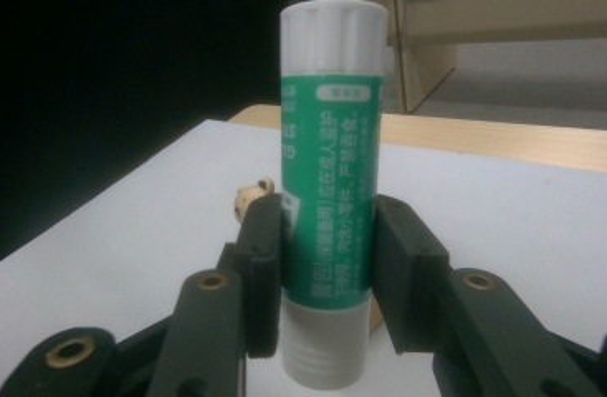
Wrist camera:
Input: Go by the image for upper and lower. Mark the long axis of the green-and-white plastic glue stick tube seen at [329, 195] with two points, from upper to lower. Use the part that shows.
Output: [337, 0] and [319, 388]
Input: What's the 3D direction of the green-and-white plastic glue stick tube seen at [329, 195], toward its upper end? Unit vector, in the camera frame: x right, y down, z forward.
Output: x=0.03, y=-0.97, z=-0.24
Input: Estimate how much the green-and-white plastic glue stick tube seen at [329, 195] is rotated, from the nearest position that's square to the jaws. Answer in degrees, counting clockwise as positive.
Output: 1
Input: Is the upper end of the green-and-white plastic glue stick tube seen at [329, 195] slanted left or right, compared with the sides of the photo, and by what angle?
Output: Right by 3°
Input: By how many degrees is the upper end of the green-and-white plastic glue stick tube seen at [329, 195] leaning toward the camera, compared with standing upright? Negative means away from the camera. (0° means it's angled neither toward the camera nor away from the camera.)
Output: -23
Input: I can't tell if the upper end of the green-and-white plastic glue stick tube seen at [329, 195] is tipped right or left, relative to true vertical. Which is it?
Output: Right
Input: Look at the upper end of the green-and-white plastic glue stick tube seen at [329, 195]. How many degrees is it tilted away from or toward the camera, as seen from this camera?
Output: Toward by 17°
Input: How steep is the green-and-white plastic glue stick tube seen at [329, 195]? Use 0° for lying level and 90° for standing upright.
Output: 62°
